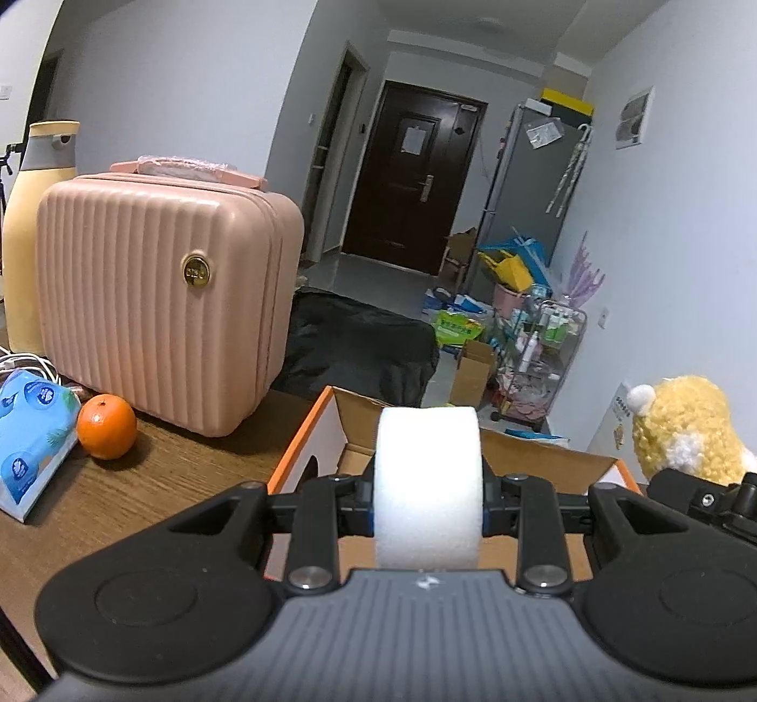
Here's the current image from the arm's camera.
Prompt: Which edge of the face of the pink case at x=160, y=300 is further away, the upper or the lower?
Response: lower

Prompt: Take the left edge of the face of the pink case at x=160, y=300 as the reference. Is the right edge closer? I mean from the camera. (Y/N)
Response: Y

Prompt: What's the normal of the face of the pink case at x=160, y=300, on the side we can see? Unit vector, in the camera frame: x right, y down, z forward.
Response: (-0.14, 0.38, -0.91)

